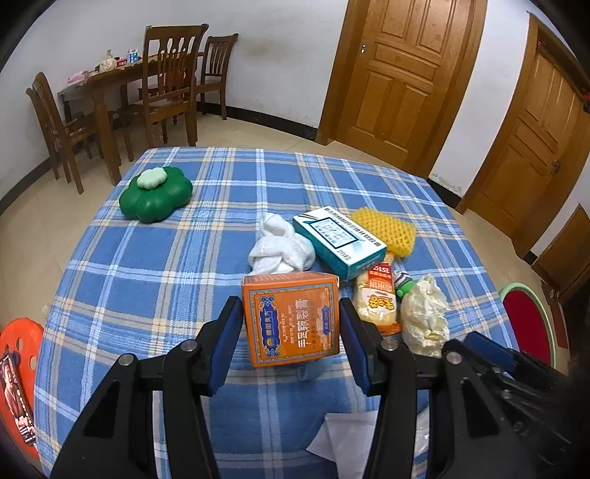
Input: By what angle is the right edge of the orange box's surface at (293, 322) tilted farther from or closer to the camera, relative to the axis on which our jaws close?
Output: 9 degrees farther
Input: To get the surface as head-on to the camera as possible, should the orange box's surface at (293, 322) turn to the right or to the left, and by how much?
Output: turn it 11 degrees left
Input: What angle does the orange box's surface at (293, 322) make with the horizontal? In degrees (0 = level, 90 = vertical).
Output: 36 degrees
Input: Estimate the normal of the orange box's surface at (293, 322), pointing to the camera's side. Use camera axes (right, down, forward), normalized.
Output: (0.19, -0.12, -0.97)
